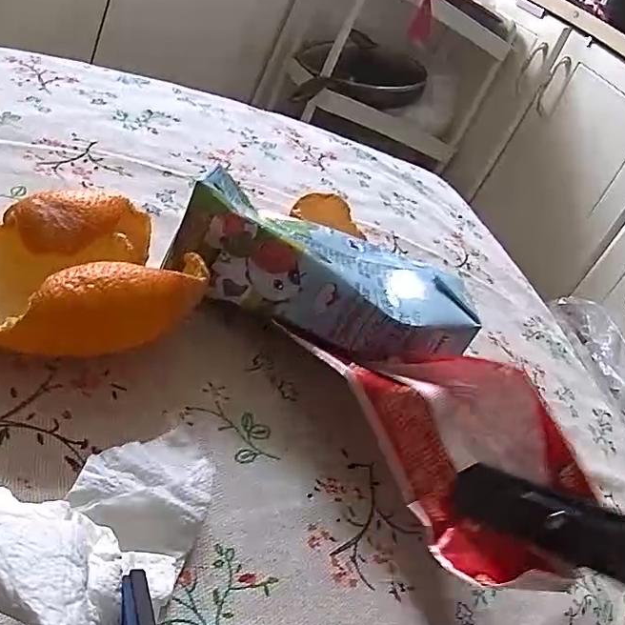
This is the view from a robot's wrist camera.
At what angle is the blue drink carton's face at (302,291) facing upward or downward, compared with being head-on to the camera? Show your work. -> Normal (right, down, forward): [-0.01, 0.39, -0.92]
Result: down by 21 degrees
